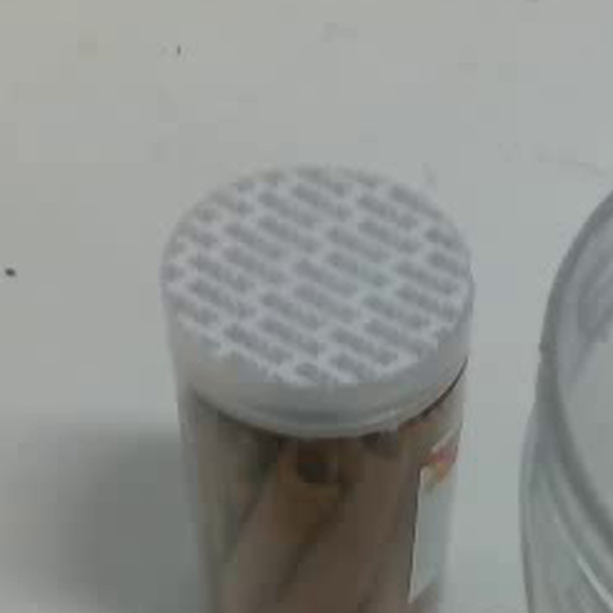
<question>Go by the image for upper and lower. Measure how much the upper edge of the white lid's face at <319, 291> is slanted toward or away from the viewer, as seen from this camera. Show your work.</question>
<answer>Normal (right, down, forward): x=0.00, y=-0.68, z=-0.73
Result: Away by 44°.</answer>
